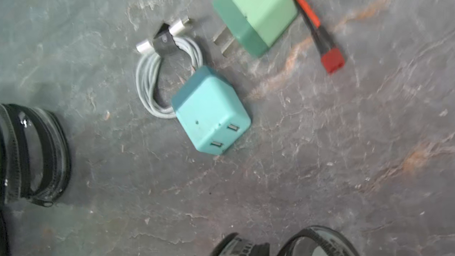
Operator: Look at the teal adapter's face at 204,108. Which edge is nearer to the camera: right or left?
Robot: the right edge
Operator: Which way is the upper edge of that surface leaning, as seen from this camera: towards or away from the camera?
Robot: away from the camera
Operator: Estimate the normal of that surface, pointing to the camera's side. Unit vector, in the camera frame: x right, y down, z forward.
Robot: [-0.60, -0.21, -0.77]
